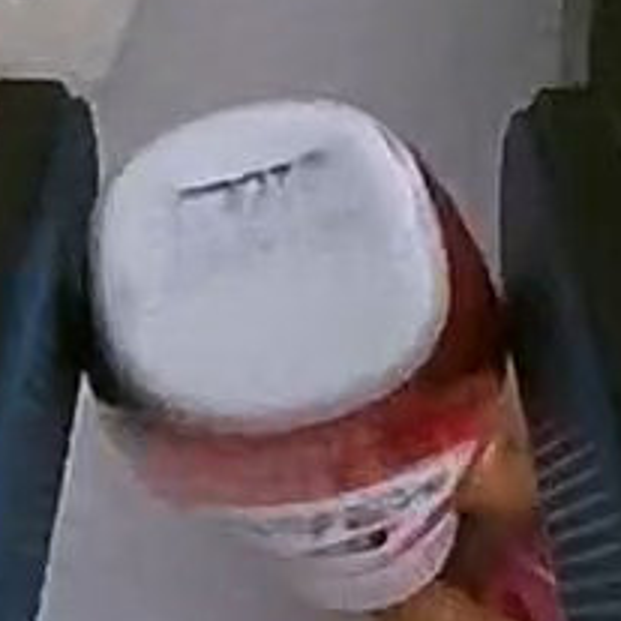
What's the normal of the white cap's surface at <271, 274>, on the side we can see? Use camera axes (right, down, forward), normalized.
[-0.11, -0.20, -0.97]

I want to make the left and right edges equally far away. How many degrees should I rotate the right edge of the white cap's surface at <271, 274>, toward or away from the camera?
turn it away from the camera by 8 degrees

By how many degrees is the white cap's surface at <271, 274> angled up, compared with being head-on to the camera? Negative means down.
13

